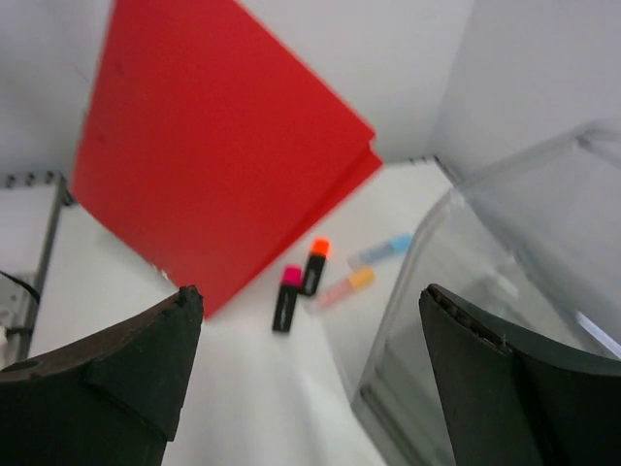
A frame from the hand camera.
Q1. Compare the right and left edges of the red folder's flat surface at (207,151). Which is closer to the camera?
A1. right

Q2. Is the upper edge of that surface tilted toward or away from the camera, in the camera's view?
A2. toward

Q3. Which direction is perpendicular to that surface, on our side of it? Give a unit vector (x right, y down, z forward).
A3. (-0.36, 0.50, -0.79)

